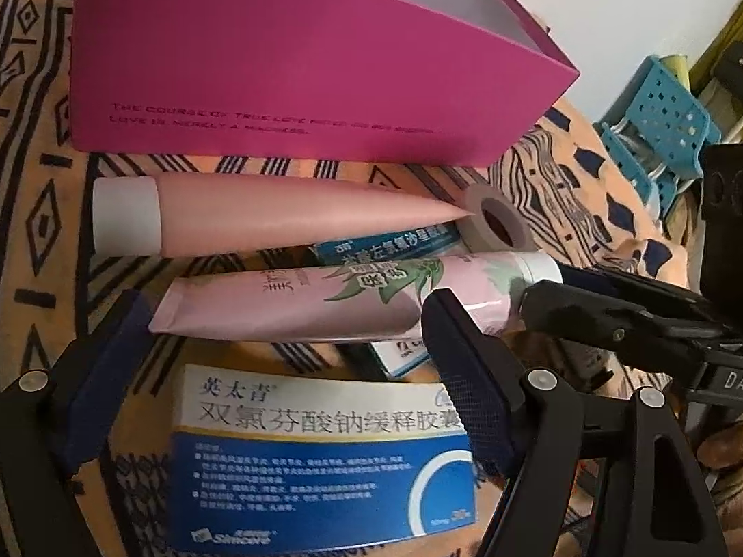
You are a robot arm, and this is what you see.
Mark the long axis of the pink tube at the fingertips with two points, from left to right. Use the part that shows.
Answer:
<149, 312> and <560, 272>
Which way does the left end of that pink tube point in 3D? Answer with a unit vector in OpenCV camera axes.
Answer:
(-0.94, 0.07, -0.35)
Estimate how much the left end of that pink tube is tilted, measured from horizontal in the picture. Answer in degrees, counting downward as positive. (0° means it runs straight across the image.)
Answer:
5
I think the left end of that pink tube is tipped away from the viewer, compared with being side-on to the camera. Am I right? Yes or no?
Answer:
no
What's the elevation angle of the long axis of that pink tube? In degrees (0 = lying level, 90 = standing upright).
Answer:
13°
